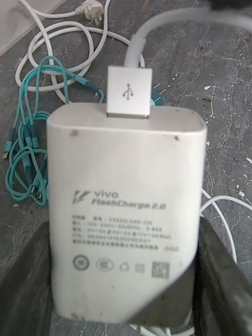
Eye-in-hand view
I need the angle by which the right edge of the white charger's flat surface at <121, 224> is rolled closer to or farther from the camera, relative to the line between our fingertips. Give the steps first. Normal (right, down, forward): [-0.05, 0.43, -0.90]
Line between the fingertips: [1.00, -0.01, 0.02]
Result: closer to the camera by 4°
